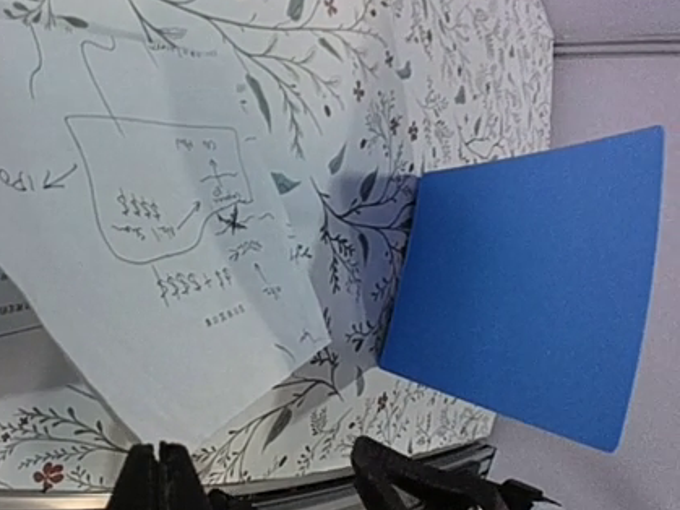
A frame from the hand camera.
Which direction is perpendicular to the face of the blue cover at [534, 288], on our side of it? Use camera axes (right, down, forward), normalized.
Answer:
[-0.84, -0.22, -0.49]
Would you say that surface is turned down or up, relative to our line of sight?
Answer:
up
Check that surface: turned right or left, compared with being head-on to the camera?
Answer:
left
